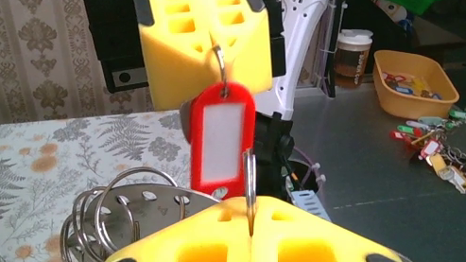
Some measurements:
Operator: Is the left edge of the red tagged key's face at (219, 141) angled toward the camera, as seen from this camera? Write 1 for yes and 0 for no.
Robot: 1
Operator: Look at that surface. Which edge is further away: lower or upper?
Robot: lower
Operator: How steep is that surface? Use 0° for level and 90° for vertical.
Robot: 79°
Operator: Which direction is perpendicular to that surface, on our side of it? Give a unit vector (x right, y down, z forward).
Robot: (0.22, 0.45, -0.87)
